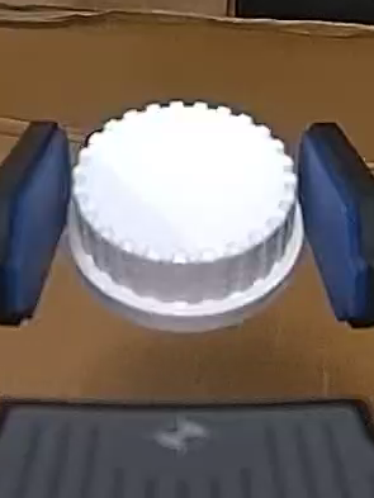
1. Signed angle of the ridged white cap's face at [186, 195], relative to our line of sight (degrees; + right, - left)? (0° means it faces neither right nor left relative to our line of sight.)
-3
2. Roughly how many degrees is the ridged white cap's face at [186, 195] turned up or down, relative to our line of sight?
up by 45°
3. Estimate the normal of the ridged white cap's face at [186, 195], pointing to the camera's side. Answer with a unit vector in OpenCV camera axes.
[-0.03, -0.66, -0.75]
